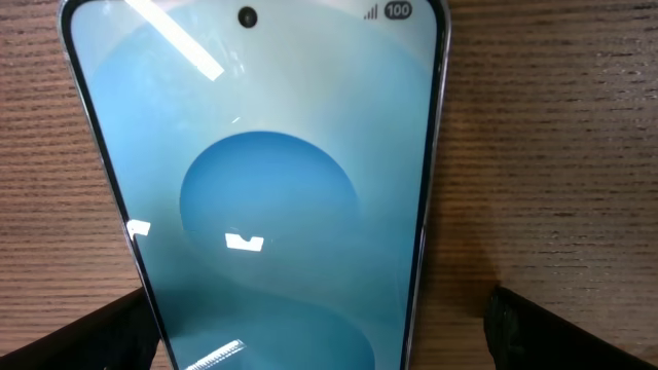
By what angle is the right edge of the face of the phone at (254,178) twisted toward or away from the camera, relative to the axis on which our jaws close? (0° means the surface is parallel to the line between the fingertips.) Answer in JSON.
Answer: {"direction": "none", "degrees": 0}
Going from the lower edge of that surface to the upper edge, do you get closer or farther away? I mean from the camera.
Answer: Closer.
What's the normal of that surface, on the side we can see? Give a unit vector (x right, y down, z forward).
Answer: [0.00, 0.40, -0.92]
